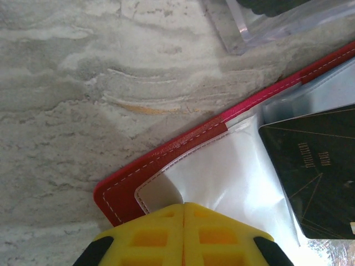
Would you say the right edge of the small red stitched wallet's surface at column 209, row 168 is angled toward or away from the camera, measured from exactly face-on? away
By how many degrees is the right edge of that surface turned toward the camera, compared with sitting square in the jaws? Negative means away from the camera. -19
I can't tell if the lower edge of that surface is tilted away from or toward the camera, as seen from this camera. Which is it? away
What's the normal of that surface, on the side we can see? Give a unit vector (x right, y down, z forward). [0.31, 0.20, -0.93]
